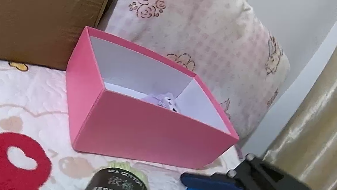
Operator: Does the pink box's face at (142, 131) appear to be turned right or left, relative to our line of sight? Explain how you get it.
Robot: Normal (right, down, forward): [0.34, 0.63, -0.70]
Result: Right
